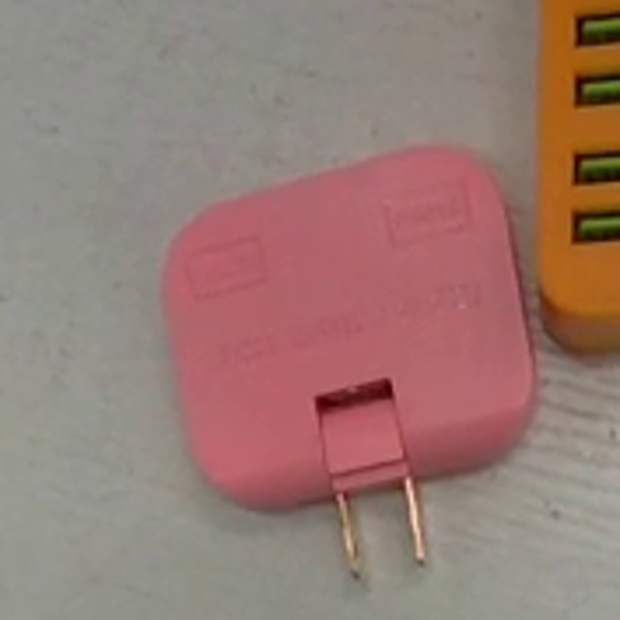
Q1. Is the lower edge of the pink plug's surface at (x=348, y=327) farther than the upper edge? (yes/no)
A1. No.

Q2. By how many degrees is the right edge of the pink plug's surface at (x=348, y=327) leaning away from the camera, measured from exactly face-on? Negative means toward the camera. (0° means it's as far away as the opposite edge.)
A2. -10

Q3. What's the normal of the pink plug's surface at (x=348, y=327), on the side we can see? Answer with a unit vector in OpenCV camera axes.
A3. x=-0.20, y=-0.18, z=-0.96

